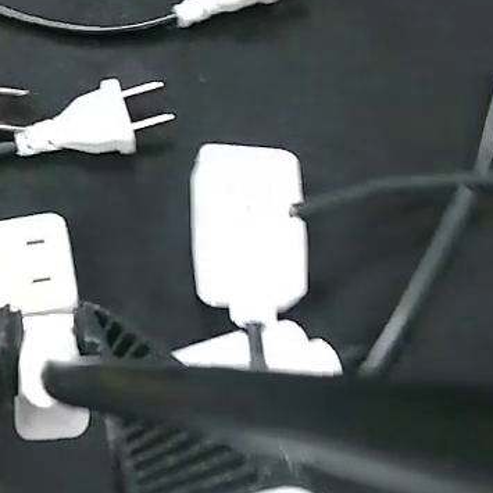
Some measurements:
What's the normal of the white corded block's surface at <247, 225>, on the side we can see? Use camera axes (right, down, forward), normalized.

x=0.22, y=-0.30, z=-0.93

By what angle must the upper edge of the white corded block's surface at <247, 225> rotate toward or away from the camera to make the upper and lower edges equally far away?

Turn it 20 degrees toward the camera.

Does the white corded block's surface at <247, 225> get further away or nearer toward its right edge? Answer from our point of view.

Further away.

